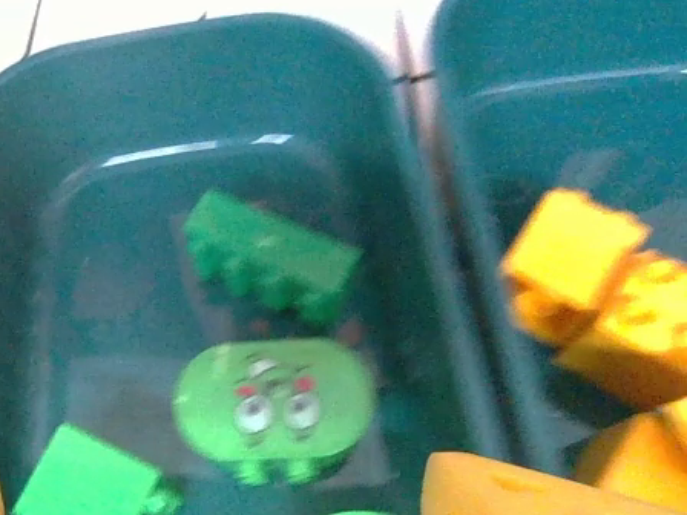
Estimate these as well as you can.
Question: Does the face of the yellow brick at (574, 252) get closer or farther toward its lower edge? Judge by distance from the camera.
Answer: Closer.

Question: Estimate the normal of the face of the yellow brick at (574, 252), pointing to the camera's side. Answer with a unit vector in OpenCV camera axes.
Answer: (0.02, -0.47, -0.88)

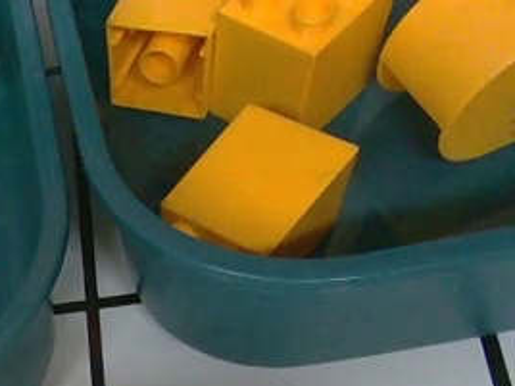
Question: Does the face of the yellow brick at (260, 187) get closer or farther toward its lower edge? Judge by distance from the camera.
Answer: Closer.

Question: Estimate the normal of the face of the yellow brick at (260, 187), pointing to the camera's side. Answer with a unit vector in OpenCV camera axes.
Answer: (0.07, -0.60, -0.80)

